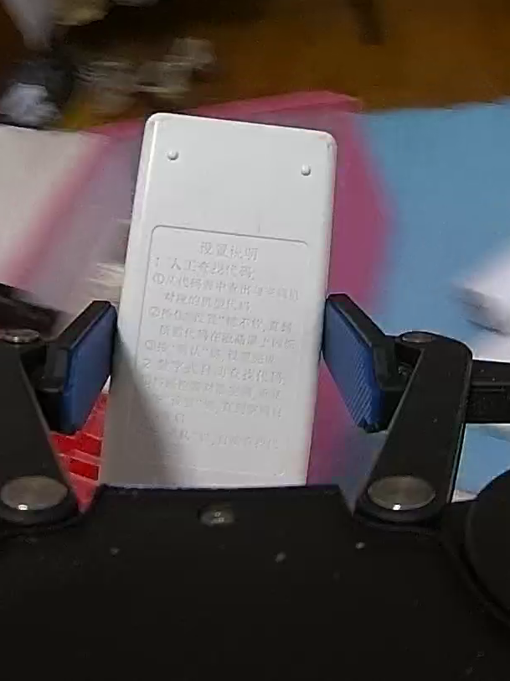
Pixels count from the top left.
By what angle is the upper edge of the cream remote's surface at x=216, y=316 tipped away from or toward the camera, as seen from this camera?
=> Away from the camera by 3 deg.
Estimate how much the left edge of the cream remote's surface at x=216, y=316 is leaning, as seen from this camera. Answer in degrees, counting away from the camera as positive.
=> 0
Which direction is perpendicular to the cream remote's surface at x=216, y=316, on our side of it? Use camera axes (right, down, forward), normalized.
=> [0.06, -0.02, -1.00]
